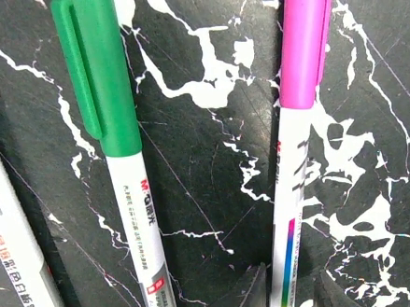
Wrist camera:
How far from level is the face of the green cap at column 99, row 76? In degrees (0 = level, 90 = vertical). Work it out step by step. Normal (right, down, forward): x=0.24, y=0.29, z=-0.93
Up: x=0.08, y=0.31, z=-0.95
Result: 9 degrees.
